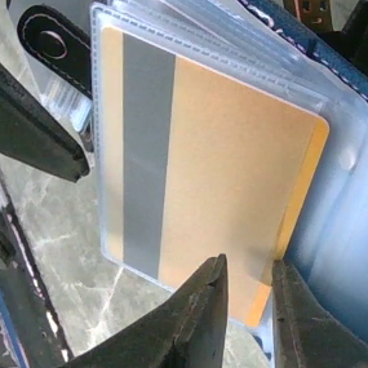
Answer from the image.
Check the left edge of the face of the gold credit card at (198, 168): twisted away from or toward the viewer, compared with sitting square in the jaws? Away from the viewer.
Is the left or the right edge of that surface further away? The left edge.
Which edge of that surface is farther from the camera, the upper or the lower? The lower edge.
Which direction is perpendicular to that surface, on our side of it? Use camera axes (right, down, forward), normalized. x=-0.49, y=0.59, z=-0.63
